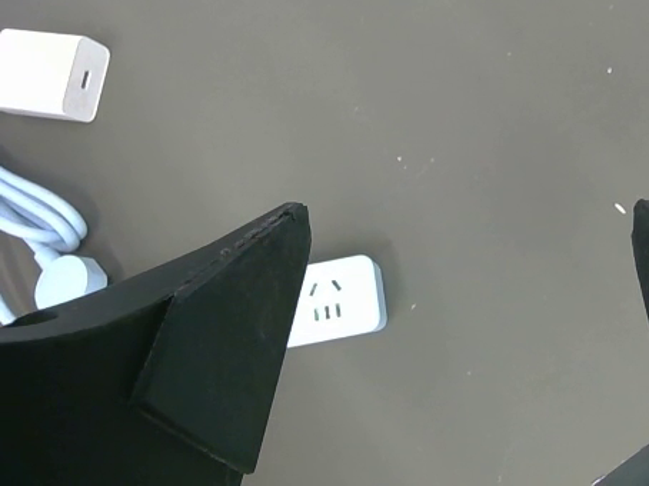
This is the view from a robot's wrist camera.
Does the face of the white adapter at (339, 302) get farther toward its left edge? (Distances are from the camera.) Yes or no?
yes
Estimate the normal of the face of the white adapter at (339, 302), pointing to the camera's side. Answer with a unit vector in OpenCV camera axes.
(-0.30, -0.15, -0.94)
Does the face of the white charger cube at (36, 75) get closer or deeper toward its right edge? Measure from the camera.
closer
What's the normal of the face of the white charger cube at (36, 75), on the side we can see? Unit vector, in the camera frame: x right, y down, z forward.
(-0.28, -0.02, -0.96)
